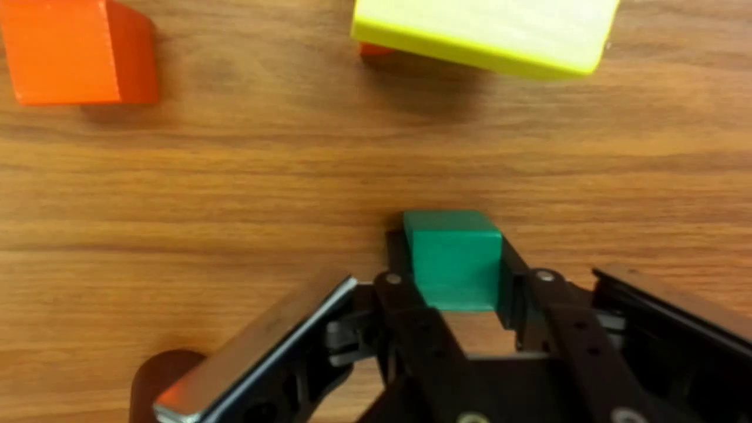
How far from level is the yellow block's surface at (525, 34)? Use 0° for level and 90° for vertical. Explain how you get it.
Normal (right, down, forward): x=0.03, y=0.25, z=-0.97
Up: x=0.04, y=0.23, z=-0.97
Result: 1°.
